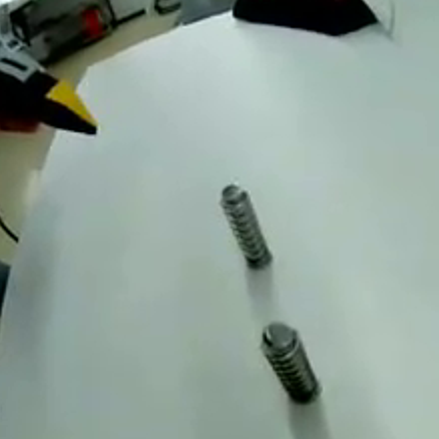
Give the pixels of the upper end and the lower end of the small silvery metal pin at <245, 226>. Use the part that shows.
<228, 185> and <263, 267>
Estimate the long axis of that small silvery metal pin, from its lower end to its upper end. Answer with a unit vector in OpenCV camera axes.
(-0.34, -0.68, -0.65)
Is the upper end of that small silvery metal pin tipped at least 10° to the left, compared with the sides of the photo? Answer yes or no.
Yes
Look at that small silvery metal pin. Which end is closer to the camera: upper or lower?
The upper end
